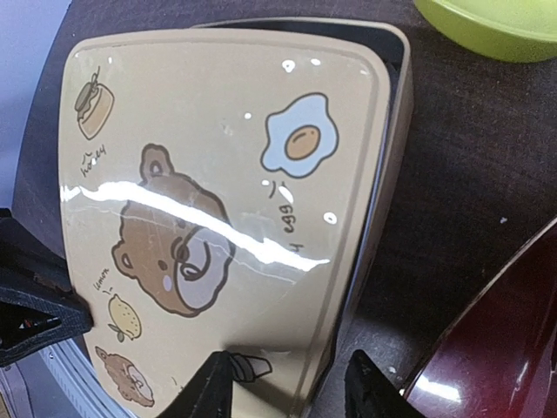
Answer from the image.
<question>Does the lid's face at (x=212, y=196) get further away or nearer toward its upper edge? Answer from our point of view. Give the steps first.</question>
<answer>Normal (right, down, forward): (-0.30, 0.21, -0.93)
Result: nearer</answer>
